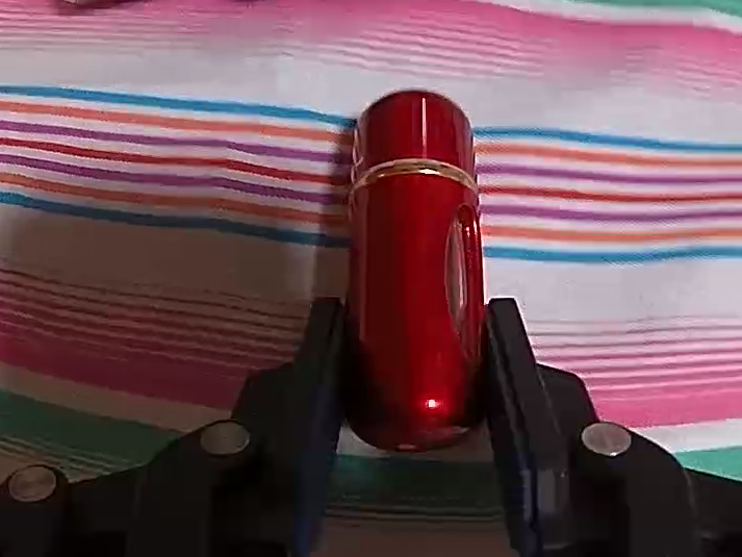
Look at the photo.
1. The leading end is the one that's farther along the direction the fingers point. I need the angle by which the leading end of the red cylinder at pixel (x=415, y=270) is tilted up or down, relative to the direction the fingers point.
Up by 46 degrees.
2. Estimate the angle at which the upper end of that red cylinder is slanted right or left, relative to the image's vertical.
Right by 1 degree.
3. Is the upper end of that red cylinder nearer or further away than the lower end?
Further away.
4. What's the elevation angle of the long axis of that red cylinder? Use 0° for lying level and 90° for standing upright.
2 degrees.
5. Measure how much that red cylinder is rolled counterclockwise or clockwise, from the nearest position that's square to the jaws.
Clockwise by 1 degree.
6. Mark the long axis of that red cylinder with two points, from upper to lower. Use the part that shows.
(x=417, y=91) and (x=412, y=449)
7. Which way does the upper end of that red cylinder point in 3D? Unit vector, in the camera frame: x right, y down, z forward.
[0.04, -0.95, 0.29]
